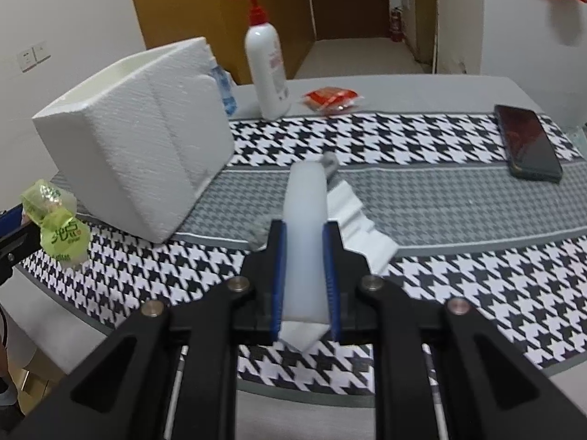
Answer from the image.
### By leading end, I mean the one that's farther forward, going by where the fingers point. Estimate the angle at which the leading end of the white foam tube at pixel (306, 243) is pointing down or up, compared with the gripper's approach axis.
up by 16 deg

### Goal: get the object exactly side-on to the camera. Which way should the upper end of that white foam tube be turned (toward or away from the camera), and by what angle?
turn it toward the camera by 46 deg

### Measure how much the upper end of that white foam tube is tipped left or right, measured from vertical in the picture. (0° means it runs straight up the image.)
0 deg

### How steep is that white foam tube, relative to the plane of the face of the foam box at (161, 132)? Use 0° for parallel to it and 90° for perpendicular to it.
18 deg

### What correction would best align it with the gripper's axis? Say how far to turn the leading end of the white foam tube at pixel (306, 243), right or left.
0 deg

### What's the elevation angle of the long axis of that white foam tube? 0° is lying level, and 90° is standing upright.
5 deg

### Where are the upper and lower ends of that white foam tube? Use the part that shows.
(306, 161) and (305, 323)

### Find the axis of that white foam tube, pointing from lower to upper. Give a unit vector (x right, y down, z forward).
(0.03, -0.69, 0.72)

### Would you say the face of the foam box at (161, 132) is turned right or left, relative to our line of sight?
right

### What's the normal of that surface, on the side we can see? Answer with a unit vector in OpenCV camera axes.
(0.93, 0.13, -0.33)

